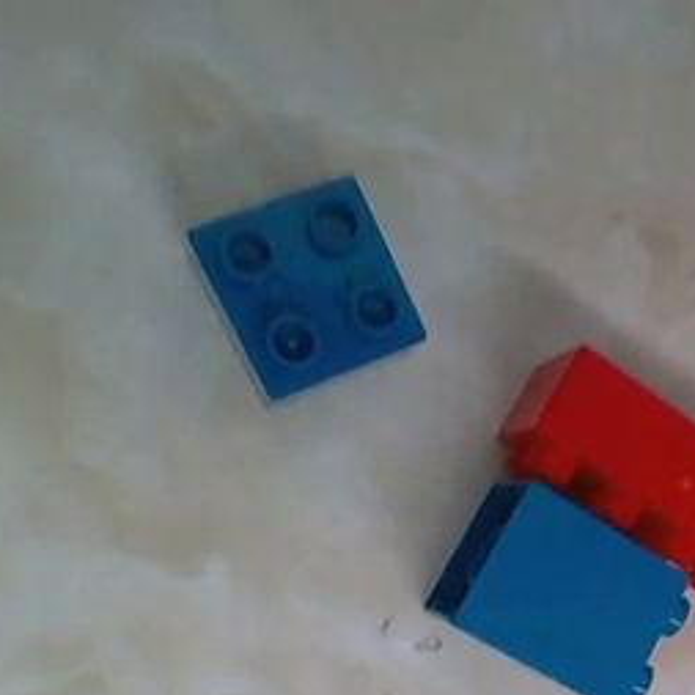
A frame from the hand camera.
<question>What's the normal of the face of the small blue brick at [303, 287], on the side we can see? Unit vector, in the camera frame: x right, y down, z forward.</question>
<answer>x=0.19, y=-0.11, z=-0.98</answer>
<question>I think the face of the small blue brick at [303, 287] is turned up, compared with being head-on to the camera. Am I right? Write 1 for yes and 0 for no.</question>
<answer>1</answer>
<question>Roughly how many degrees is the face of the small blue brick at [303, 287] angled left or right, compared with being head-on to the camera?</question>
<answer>9 degrees right.</answer>
